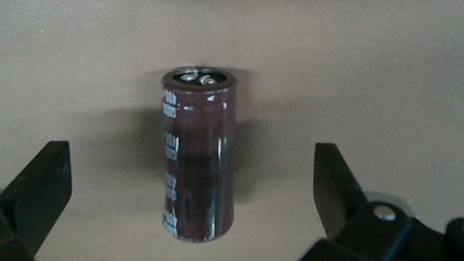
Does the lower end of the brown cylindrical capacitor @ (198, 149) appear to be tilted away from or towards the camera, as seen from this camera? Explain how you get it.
Ends: lower (196, 241); upper (199, 67)
Axis, upper to lower (right, down, forward): x=-0.03, y=0.93, z=0.37
Result: away
